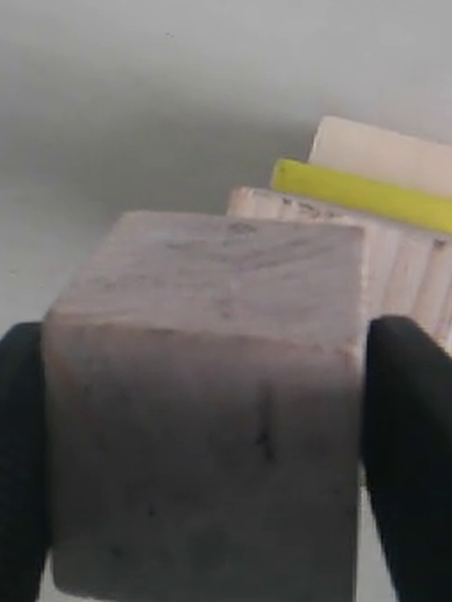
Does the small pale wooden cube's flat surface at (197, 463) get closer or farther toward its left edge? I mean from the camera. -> Farther.
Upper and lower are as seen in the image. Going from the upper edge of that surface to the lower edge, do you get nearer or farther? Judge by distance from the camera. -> Farther.
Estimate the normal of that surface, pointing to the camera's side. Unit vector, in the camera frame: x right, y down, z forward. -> [-0.17, 0.38, -0.91]
